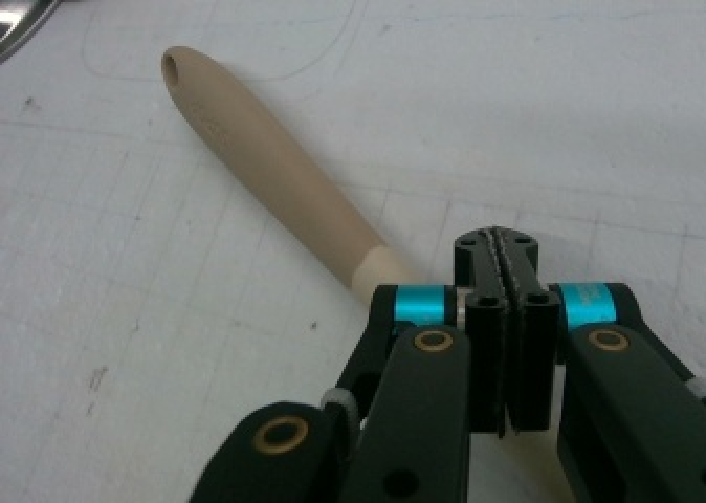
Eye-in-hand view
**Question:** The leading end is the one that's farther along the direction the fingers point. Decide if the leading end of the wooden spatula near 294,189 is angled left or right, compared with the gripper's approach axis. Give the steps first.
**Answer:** Ends: upper 164,53; lower 400,300
Axis, lower to upper (right, down, forward): x=-0.64, y=-0.68, z=0.37
Fingers: x=0.18, y=-0.31, z=0.93
Result: Left.

